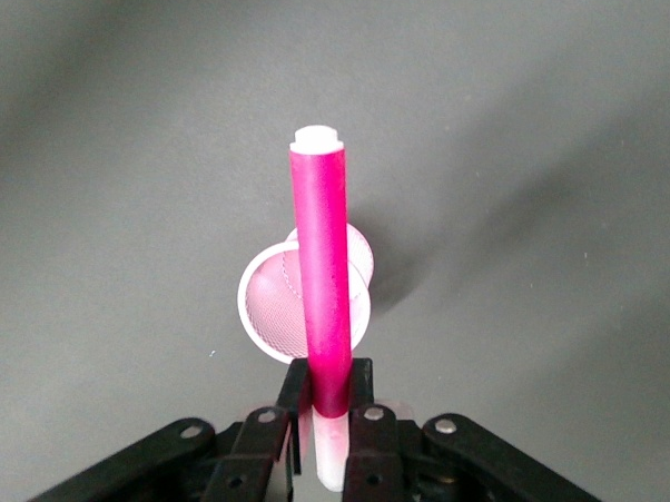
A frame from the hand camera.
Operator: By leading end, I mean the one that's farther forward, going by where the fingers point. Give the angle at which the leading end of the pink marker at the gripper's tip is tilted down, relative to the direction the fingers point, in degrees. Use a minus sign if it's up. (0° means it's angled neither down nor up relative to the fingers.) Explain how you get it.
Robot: Ends: lower (x=335, y=490); upper (x=319, y=126)
Axis, upper to lower (right, down, forward): [0.03, 0.89, 0.45]
Fingers: [0.06, -0.11, 0.99]
Result: 70
